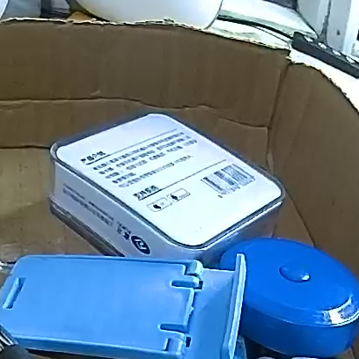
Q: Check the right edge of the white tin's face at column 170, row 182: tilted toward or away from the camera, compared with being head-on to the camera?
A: away
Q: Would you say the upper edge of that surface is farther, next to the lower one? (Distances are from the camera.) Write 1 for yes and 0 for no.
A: 1
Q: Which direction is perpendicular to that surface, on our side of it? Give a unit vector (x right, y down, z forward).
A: [0.20, -0.82, -0.54]
